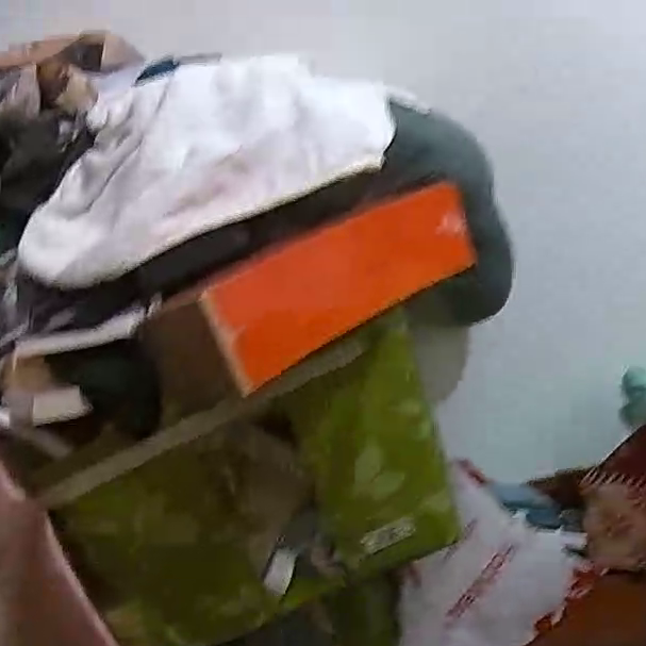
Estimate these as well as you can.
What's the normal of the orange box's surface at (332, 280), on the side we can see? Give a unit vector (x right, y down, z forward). [0.56, -0.09, -0.82]
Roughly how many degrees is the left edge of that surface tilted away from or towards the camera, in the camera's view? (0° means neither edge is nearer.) towards by 35°
